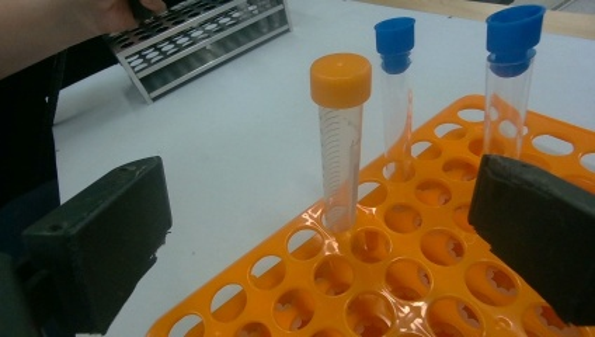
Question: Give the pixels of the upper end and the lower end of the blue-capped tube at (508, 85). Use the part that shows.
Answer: (517, 6) and (500, 157)

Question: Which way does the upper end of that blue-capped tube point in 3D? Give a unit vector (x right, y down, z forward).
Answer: x=-0.34, y=-0.70, z=-0.63

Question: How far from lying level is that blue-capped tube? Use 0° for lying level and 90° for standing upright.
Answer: 82 degrees

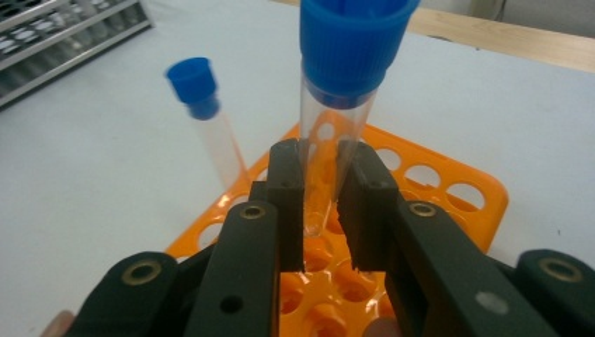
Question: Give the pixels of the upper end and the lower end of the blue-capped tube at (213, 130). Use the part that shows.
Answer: (181, 61) and (242, 193)

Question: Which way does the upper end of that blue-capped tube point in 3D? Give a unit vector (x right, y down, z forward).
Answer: x=-0.13, y=-0.63, z=-0.77

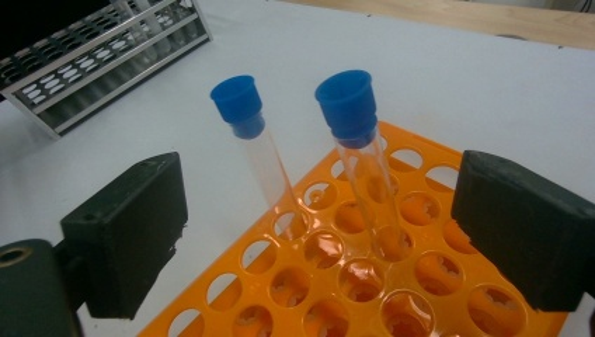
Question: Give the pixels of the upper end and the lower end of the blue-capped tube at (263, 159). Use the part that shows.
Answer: (228, 79) and (298, 237)

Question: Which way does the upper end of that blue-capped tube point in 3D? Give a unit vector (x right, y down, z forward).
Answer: x=-0.24, y=-0.68, z=-0.69

